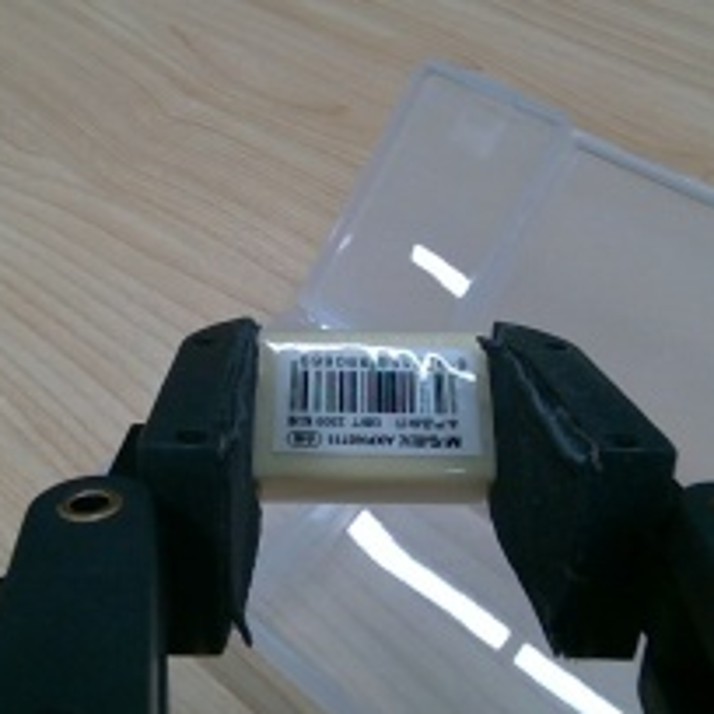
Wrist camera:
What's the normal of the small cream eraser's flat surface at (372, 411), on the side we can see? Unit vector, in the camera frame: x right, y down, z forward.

x=0.06, y=-0.45, z=-0.89

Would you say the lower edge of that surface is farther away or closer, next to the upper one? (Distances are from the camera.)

Closer

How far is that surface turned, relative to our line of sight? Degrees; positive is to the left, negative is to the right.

-5

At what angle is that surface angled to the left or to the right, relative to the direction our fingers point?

0 degrees

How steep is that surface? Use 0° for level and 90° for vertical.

12 degrees

